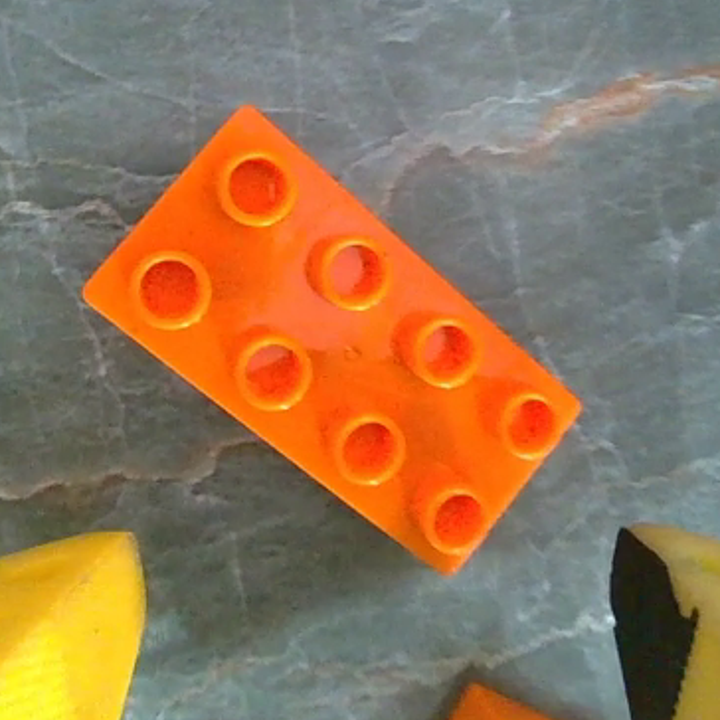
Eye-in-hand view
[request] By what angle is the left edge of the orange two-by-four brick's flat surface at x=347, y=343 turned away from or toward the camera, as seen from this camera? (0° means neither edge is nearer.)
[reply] Toward the camera by 14°.
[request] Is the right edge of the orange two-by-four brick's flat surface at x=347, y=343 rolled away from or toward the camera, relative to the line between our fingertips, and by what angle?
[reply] Away from the camera by 16°.
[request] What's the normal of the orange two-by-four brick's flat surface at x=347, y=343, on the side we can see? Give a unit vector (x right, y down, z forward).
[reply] [0.26, 0.16, -0.95]
